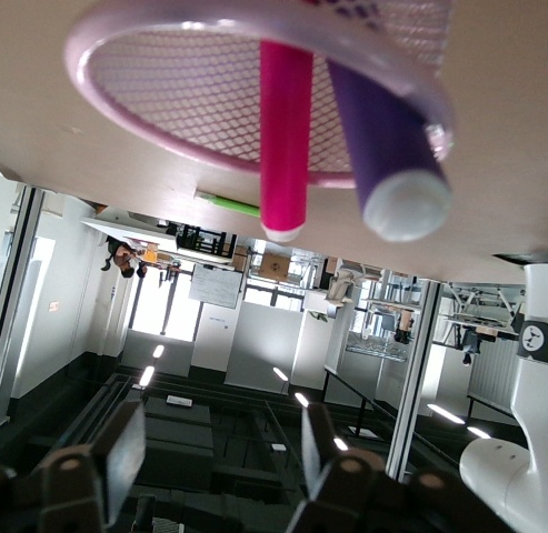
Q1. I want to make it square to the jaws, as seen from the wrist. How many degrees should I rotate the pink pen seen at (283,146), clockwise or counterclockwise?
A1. 0°.

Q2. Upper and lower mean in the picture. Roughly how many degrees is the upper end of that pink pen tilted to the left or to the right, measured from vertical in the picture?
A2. Right by 1°.

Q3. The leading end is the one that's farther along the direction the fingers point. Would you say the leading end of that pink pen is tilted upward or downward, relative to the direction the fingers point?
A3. Down.

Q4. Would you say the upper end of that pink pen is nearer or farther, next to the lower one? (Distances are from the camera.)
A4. Nearer.

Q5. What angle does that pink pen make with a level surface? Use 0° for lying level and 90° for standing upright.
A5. 56°.

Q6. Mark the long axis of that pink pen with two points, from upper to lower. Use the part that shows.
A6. (286,41) and (281,241)

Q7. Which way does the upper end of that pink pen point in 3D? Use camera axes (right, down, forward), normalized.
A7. x=0.01, y=-0.87, z=-0.48

